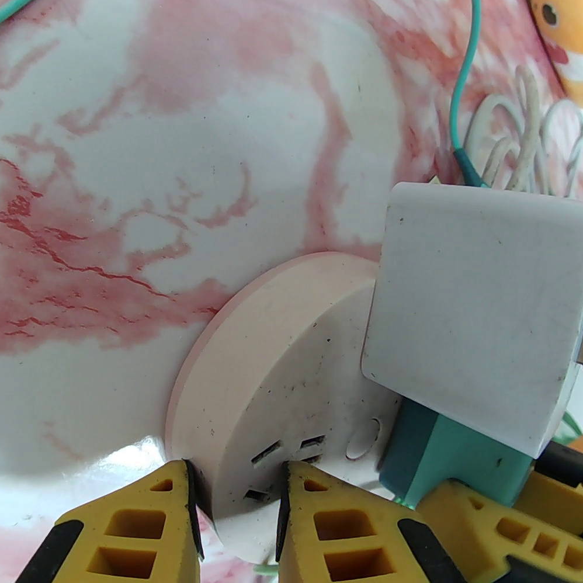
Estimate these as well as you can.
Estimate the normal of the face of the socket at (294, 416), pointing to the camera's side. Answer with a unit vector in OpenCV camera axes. [0.59, 0.24, -0.77]
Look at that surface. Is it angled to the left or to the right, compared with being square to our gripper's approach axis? to the right
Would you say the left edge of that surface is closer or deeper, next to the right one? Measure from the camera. closer
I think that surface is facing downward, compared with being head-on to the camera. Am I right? yes
